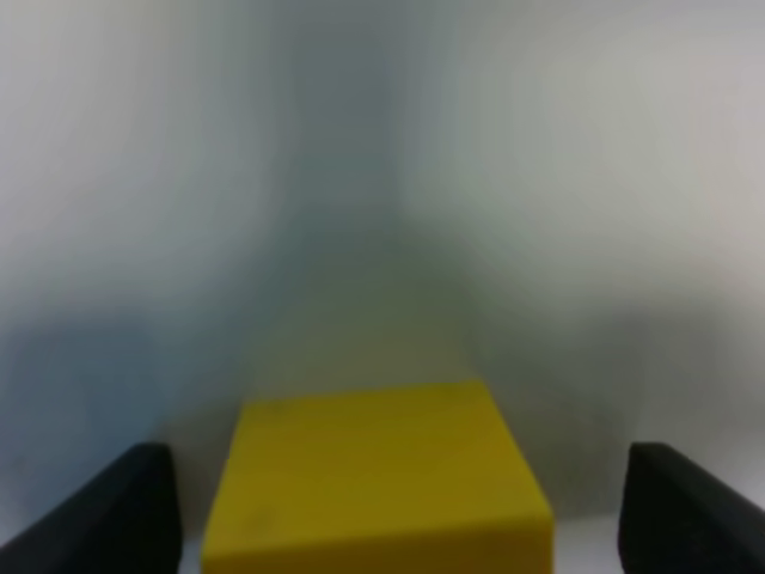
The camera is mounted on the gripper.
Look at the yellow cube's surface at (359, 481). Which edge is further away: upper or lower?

The upper edge.

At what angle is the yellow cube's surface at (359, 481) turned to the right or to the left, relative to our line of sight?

5° to the left.

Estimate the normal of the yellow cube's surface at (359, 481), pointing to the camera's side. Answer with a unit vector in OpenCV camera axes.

[-0.04, -0.94, -0.33]

